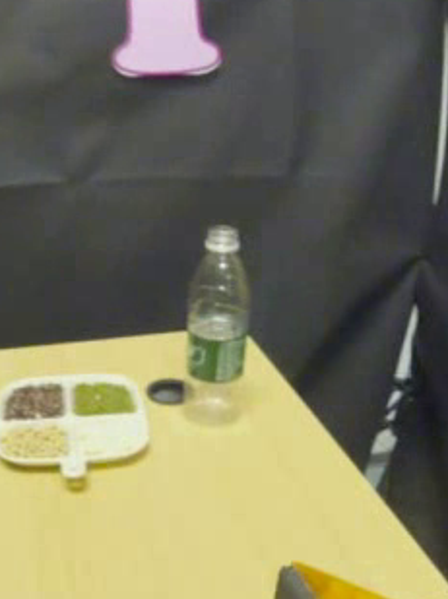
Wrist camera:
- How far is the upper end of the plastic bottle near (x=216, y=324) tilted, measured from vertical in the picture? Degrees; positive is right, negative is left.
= 4
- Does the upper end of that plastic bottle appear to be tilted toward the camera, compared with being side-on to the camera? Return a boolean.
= true
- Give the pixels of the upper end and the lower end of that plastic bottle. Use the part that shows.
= (x=222, y=225) and (x=208, y=423)
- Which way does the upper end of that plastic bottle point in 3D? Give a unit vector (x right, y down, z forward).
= (0.06, -0.97, -0.24)
